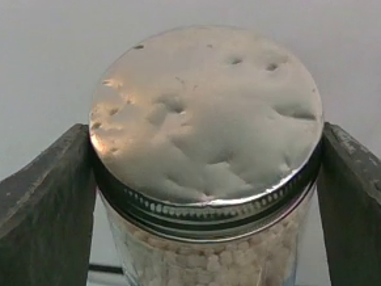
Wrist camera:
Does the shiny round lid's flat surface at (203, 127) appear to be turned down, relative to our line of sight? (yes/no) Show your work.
Normal (right, down, forward): x=-0.07, y=-0.50, z=-0.86
Result: no
